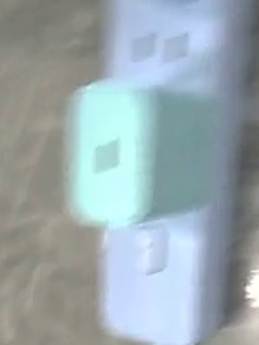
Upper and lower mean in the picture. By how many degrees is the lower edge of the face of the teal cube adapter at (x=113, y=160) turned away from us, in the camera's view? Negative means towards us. 0
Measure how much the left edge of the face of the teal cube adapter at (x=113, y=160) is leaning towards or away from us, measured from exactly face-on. away by 36 degrees
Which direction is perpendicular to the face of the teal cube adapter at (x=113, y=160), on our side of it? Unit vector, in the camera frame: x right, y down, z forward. (-0.56, 0.02, -0.83)
